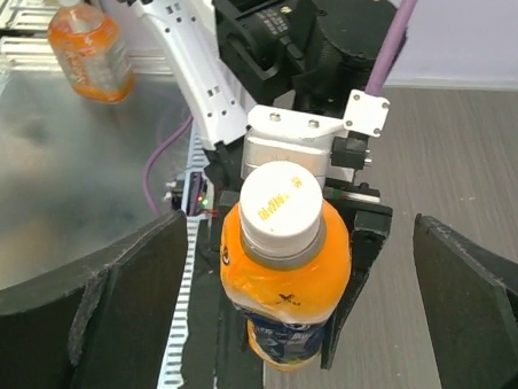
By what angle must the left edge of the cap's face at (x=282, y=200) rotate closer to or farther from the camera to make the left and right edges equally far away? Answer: 0 deg
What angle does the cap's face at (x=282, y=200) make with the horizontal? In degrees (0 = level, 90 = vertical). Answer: 11 deg
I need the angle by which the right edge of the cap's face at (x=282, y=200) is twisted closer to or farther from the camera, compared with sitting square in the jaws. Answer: farther by 3 deg
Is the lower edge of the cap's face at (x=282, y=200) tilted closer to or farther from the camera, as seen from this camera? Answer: closer
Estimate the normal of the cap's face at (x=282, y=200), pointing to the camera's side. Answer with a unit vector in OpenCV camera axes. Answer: [-0.04, -0.33, -0.94]
